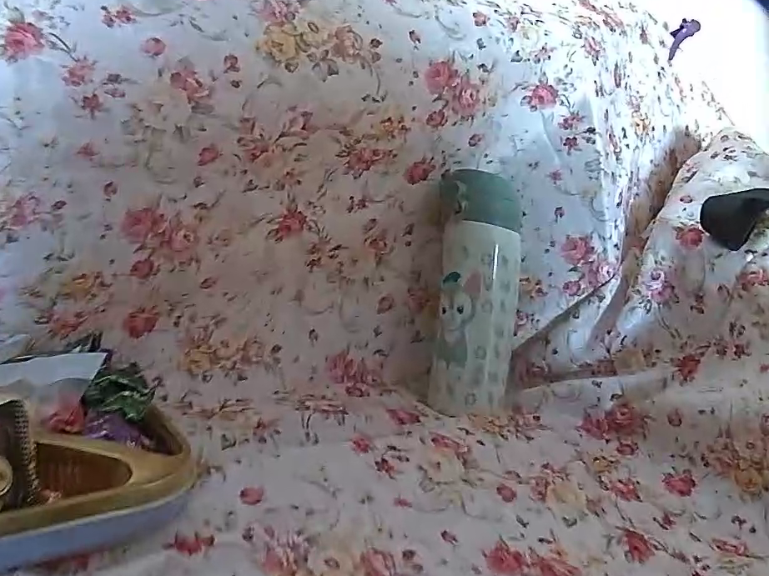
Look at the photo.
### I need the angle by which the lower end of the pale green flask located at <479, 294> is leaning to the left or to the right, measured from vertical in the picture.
7 deg left

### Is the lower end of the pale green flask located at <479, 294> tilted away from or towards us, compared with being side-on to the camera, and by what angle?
2 deg towards

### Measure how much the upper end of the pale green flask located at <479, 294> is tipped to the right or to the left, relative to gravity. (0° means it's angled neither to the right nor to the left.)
2 deg left

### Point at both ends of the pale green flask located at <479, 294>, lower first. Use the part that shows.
<459, 417> and <489, 171>

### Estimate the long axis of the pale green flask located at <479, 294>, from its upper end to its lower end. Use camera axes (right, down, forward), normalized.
[-0.15, 0.99, -0.02]

